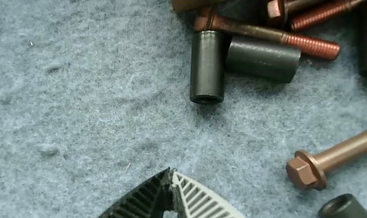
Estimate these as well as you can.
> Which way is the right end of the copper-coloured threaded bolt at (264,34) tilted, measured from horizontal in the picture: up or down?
down
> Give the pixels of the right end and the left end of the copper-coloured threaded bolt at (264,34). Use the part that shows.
(340,52) and (196,17)
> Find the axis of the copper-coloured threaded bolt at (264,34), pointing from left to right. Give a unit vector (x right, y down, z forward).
x=0.96, y=0.26, z=-0.12
